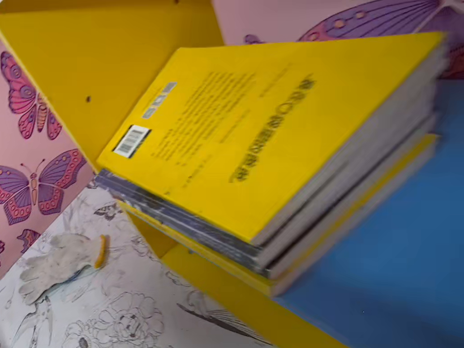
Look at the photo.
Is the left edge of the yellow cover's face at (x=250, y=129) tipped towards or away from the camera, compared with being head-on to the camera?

Away from the camera

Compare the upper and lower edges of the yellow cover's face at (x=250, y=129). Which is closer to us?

The lower edge

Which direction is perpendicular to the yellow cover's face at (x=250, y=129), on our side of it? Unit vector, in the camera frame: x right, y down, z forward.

x=-0.34, y=-0.59, z=-0.73

